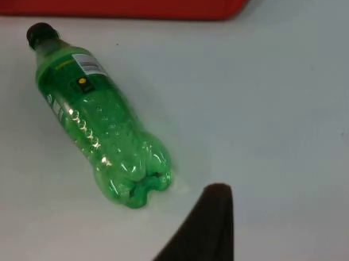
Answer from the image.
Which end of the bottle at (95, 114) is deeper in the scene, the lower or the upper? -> upper
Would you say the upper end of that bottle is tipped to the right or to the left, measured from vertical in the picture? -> left
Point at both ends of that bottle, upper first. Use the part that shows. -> (35, 24) and (151, 200)
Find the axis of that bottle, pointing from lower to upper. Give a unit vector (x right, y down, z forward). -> x=-0.52, y=-0.70, z=0.49
